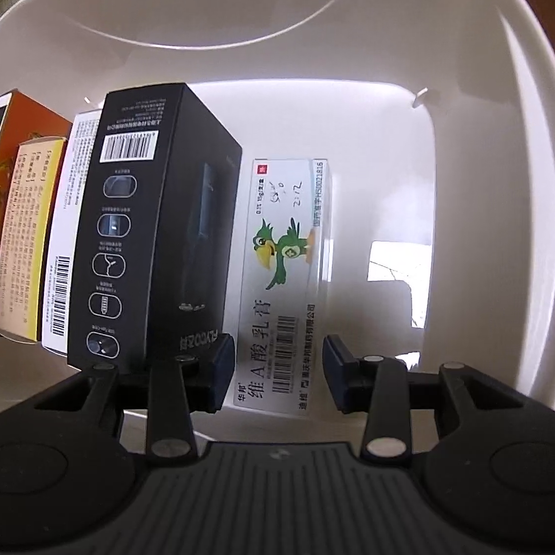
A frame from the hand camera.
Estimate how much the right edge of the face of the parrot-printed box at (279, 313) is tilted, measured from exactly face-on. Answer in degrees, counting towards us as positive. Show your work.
Normal (right, down, forward): x=-0.22, y=-0.08, z=-0.97
Result: 12
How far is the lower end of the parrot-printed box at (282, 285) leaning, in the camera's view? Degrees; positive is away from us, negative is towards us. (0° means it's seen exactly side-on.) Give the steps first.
Ends: lower (272, 413); upper (291, 156)
Axis, upper to lower (right, down, forward): x=-0.08, y=1.00, z=-0.06
Result: -3
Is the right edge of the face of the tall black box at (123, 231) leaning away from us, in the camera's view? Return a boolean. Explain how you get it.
Normal (right, down, forward): x=-0.22, y=-0.03, z=-0.98
Result: False
